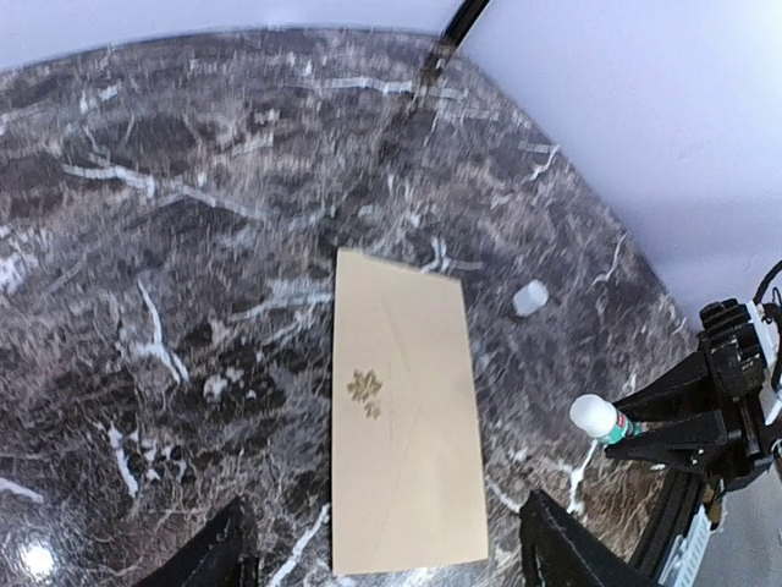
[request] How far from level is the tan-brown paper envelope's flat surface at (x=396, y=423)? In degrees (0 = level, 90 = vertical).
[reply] 1 degree
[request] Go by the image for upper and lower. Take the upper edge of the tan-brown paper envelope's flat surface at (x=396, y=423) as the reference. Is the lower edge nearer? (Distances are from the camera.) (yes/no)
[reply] yes
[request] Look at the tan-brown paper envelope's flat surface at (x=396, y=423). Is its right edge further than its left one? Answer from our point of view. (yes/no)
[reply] yes
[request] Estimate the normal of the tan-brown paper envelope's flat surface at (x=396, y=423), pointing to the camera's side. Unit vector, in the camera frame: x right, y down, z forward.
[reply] (0.41, -0.48, -0.78)
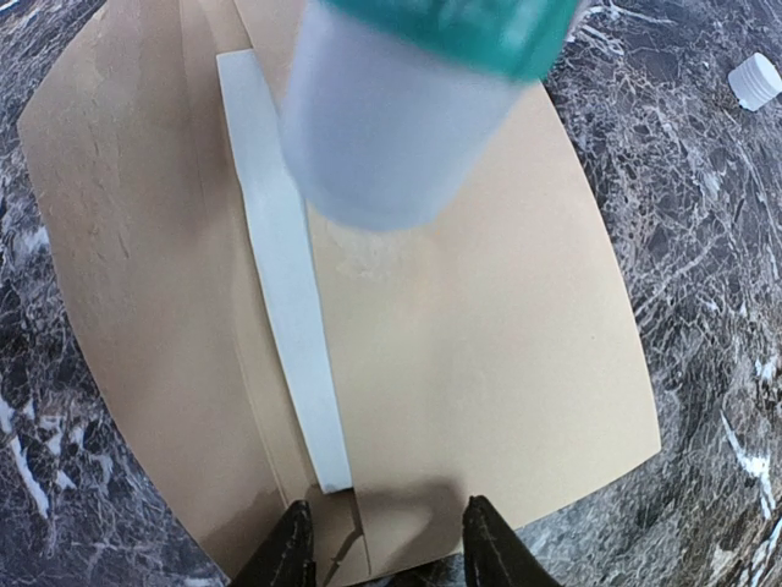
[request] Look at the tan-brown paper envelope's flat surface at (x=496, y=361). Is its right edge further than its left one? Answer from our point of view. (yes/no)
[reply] yes
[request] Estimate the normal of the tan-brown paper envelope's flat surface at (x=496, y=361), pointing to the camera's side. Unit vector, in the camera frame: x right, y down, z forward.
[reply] (0.13, -0.15, -0.98)
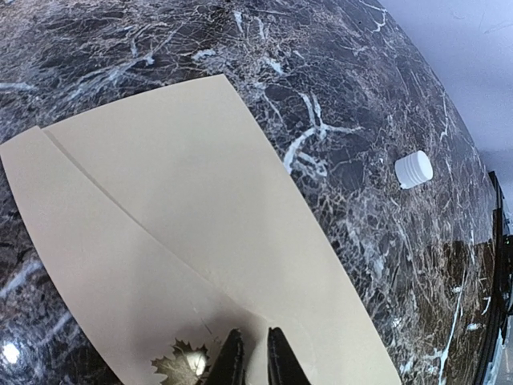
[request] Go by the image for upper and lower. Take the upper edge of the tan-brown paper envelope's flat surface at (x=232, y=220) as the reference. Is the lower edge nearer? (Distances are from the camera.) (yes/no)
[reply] yes
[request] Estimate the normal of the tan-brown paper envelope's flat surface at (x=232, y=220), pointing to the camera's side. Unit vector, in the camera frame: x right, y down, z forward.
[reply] (0.49, -0.31, -0.81)
